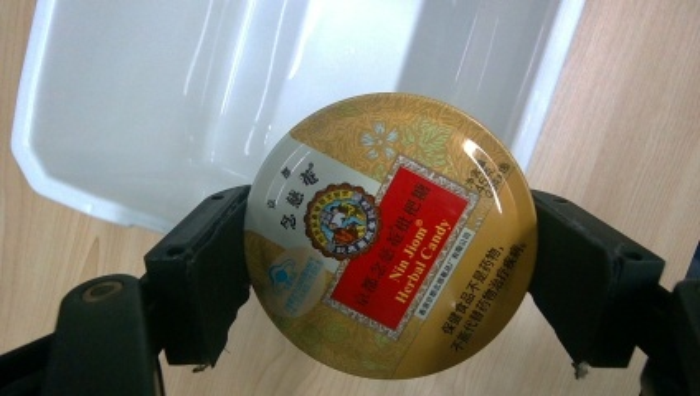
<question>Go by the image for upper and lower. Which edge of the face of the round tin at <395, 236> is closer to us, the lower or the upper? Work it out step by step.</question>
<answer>Normal (right, down, forward): [-0.06, 0.16, -0.98]
Result: upper</answer>
